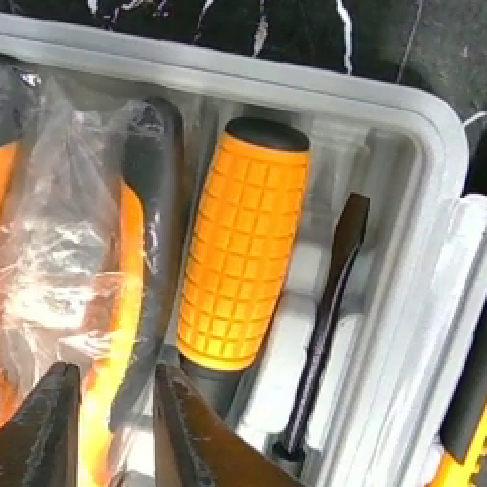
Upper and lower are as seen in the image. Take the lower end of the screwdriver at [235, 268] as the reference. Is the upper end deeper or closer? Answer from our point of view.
closer

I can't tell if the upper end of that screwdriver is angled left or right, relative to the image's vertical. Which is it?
right

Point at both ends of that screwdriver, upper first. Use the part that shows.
[268, 120] and [204, 414]

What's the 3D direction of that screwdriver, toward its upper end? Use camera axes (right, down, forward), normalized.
x=0.20, y=-0.94, z=-0.28

